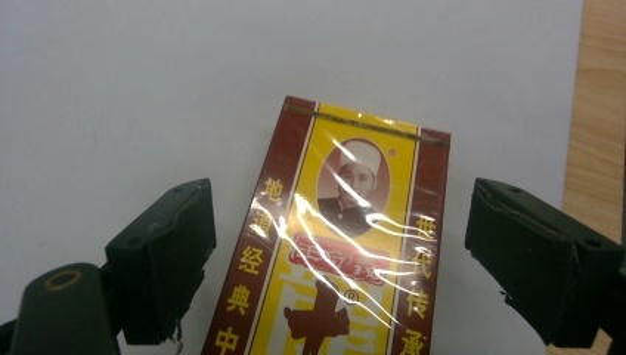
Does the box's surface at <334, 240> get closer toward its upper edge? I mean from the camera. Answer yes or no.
no
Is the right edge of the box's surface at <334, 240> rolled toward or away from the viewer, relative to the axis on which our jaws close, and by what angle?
2° away from the viewer
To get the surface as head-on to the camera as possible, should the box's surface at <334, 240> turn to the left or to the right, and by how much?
turn it 7° to the left
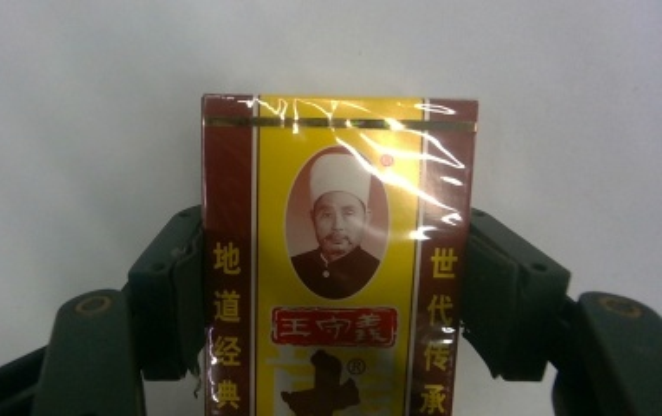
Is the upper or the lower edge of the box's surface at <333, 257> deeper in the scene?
the lower edge
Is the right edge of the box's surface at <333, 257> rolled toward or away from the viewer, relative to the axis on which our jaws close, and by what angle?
2° toward the viewer
